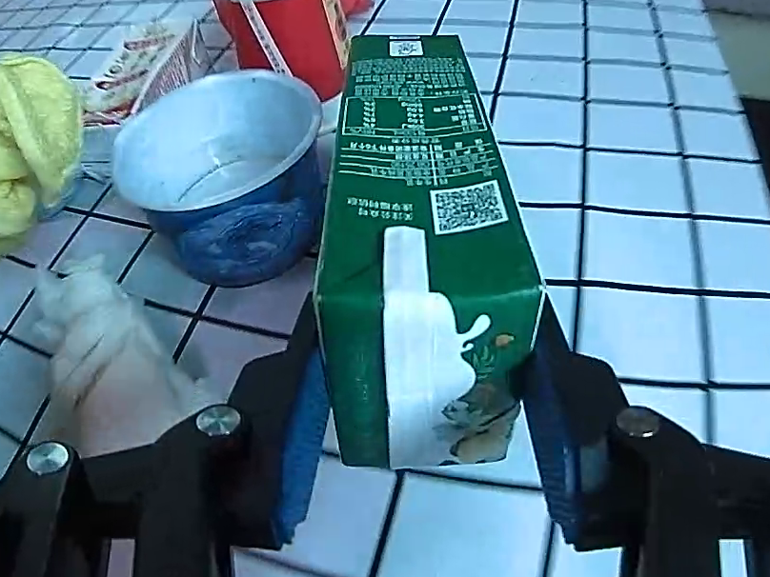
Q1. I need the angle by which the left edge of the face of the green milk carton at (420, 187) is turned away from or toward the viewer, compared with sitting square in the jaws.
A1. Away from the viewer by 2°

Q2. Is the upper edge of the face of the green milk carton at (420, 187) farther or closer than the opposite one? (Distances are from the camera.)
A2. Farther

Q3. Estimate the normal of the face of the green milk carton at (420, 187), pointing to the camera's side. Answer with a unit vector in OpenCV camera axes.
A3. x=-0.07, y=-0.67, z=-0.73

